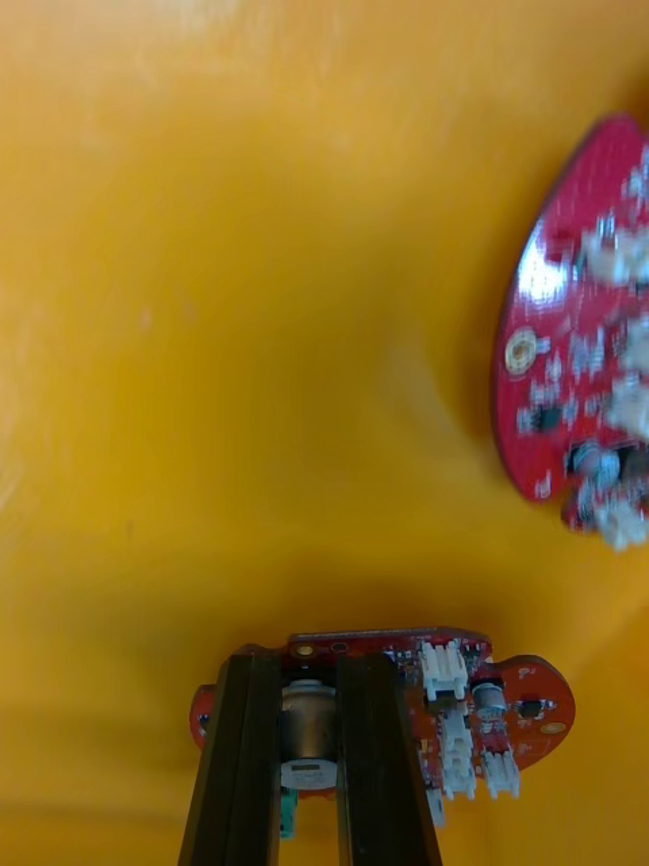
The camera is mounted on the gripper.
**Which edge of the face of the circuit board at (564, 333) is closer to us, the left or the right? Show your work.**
Normal (right, down, forward): [0.19, 0.48, -0.86]
Result: Left.

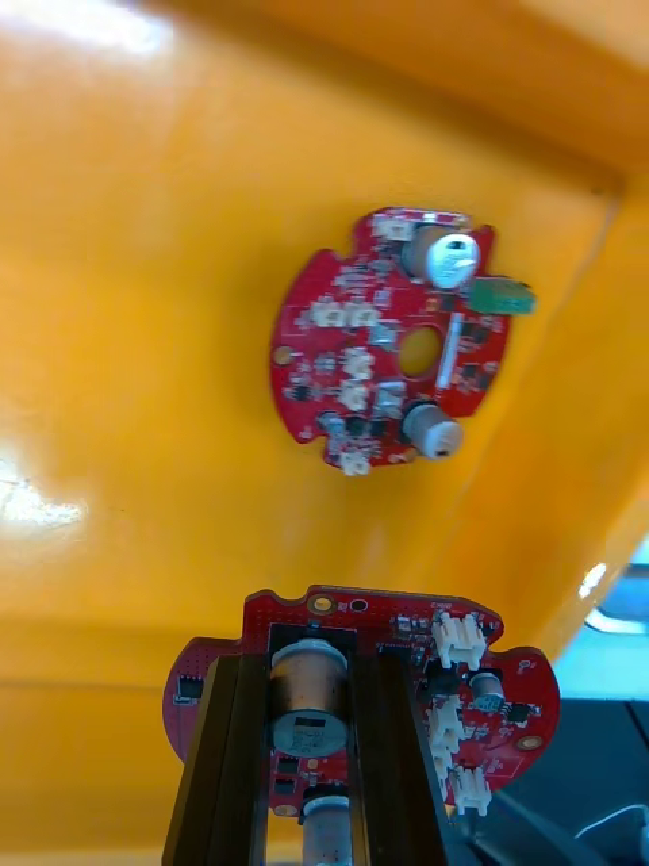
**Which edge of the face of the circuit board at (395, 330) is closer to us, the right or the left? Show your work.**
Normal (right, down, forward): [0.34, 0.53, -0.78]
Result: Left.

